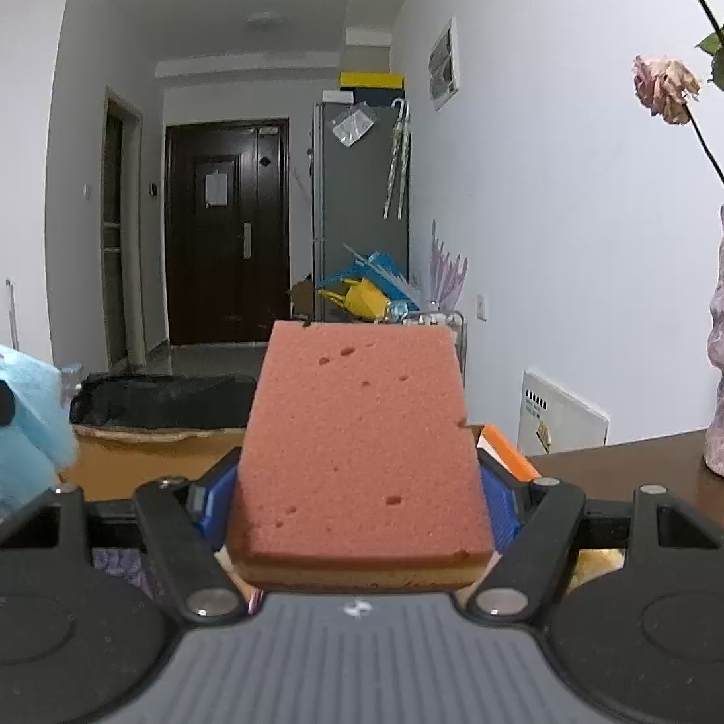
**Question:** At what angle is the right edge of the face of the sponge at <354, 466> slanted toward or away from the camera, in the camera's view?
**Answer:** away from the camera by 1°

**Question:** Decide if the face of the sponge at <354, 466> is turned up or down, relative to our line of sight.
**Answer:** up

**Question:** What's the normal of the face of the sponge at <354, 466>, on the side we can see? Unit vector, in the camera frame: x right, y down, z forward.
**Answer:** [0.02, -0.77, -0.64]

